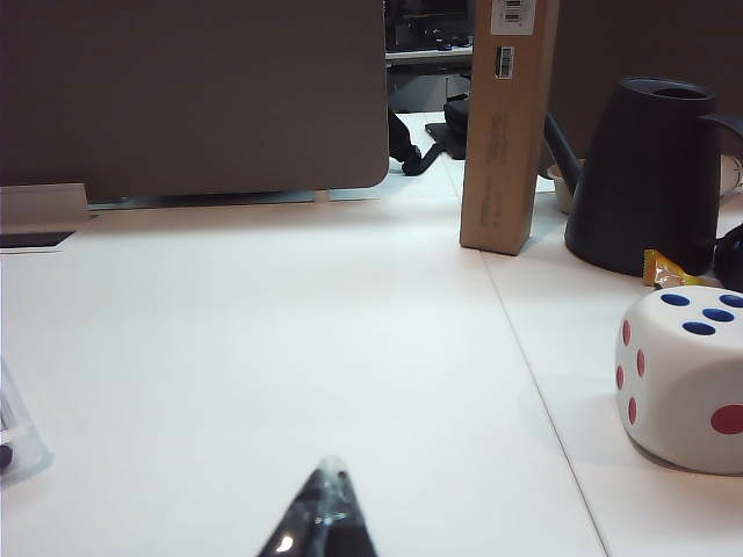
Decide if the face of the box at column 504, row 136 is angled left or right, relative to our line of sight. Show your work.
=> Normal (right, down, forward): (-0.43, 0.44, -0.78)
Result: Left
